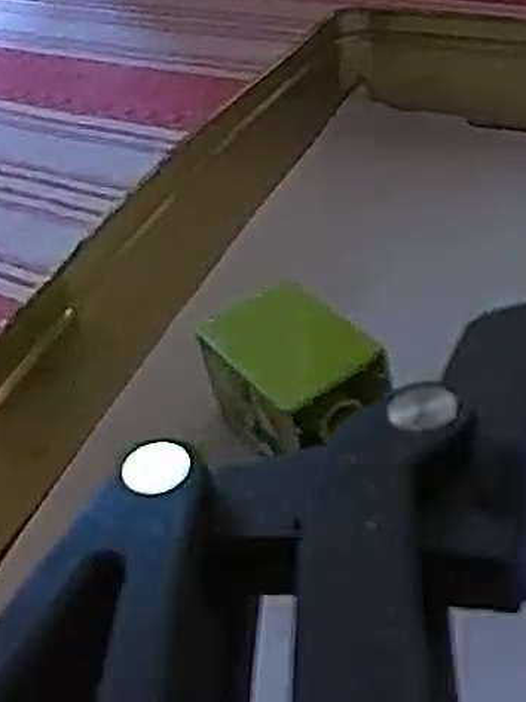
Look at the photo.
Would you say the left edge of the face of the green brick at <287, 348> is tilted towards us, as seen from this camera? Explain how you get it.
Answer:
Normal (right, down, forward): (-0.20, -0.71, -0.68)
Result: nope
